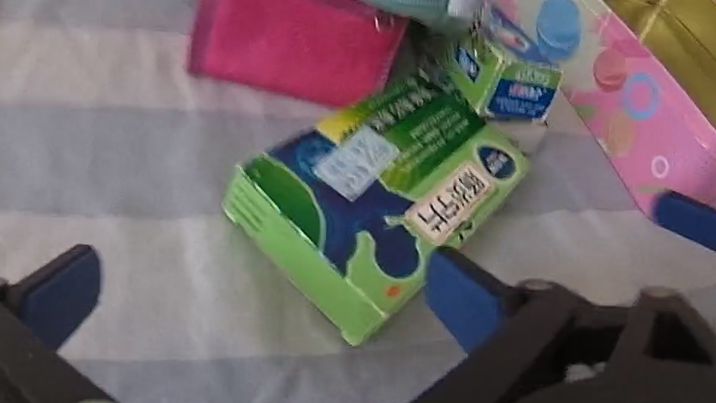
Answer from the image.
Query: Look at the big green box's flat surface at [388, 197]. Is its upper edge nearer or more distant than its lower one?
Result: More distant
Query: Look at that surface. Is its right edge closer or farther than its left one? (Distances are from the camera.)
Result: Farther
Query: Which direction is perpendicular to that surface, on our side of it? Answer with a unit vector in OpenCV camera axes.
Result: [0.32, -0.58, -0.75]
